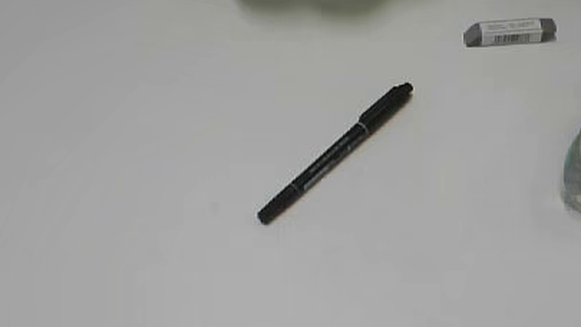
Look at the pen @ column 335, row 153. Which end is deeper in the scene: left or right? right
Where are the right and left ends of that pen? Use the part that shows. column 411, row 85 and column 260, row 221
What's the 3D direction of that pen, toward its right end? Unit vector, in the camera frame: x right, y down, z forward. x=0.69, y=-0.62, z=0.37
